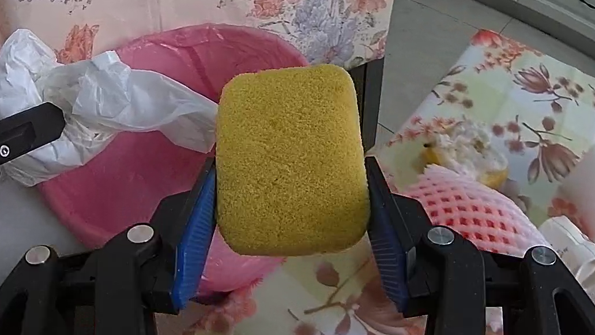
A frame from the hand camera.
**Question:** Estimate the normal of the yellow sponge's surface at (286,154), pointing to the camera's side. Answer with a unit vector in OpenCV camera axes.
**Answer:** [-0.13, -0.34, -0.93]

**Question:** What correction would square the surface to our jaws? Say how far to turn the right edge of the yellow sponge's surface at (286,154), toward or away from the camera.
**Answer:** turn it 9° away from the camera

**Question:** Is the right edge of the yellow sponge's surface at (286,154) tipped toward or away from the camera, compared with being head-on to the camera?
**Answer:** toward the camera

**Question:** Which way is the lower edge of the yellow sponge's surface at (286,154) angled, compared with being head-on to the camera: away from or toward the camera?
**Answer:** toward the camera

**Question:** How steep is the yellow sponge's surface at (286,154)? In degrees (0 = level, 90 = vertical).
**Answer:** 15°

